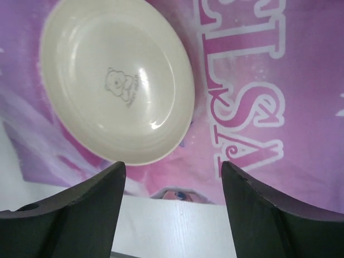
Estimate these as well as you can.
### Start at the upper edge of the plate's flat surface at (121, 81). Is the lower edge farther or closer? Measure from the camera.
Farther.

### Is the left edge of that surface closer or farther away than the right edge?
Farther away.

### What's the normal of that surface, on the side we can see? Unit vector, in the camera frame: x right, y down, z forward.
[-0.35, 0.39, -0.85]

